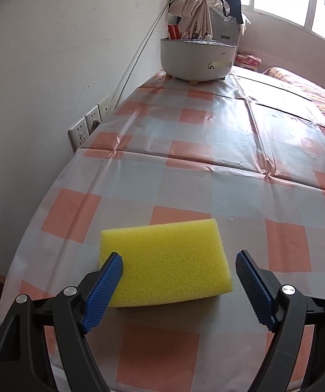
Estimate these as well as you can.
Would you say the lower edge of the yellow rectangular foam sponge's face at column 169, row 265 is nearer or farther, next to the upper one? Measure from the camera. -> Nearer
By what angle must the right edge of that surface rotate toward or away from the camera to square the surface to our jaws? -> Turn it toward the camera by 1 degree
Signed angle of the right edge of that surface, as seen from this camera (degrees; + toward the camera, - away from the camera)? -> 1
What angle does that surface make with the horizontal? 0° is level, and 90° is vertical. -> 6 degrees
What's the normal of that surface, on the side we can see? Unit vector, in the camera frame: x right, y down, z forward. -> x=-0.04, y=-0.53, z=-0.85
